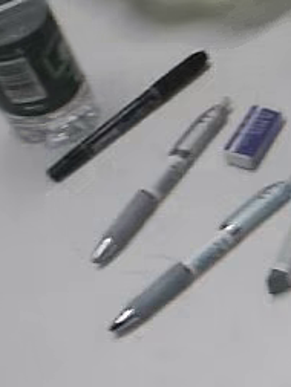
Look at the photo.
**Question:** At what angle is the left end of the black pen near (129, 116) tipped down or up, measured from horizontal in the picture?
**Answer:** 38° down.

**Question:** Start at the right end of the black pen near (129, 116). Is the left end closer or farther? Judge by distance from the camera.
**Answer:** Closer.

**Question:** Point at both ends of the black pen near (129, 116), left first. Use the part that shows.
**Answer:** (51, 178) and (207, 55)

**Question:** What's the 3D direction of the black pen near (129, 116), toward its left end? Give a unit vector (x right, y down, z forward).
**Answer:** x=-0.72, y=0.64, z=-0.28

